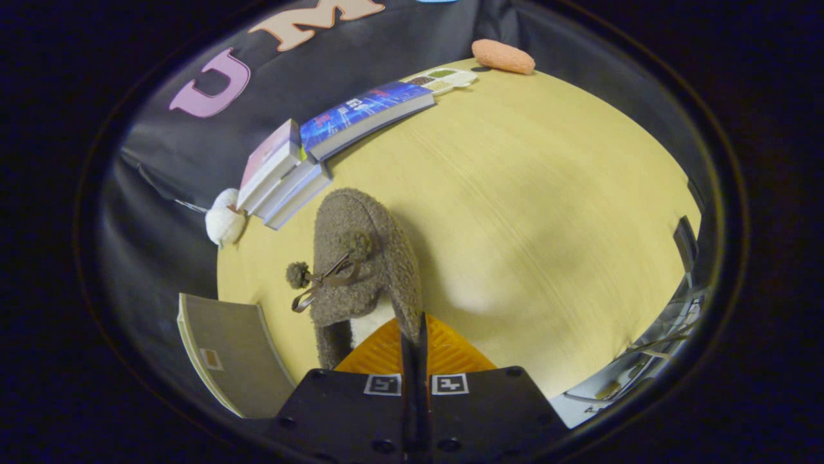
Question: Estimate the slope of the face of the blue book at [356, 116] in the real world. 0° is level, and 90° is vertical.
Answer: 10 deg

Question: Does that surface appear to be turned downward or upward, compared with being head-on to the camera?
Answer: upward

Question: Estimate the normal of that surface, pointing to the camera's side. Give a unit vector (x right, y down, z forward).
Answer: (-0.23, -0.42, -0.88)

